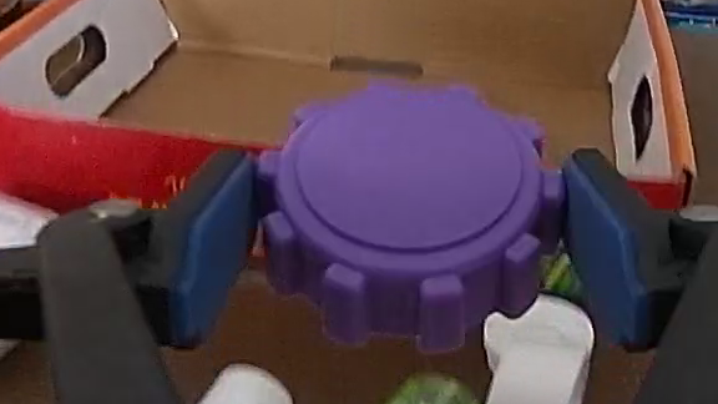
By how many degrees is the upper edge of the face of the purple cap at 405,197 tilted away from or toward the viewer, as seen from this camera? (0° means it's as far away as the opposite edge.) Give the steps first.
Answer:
Normal (right, down, forward): (-0.01, -0.65, -0.76)
Result: away by 41 deg
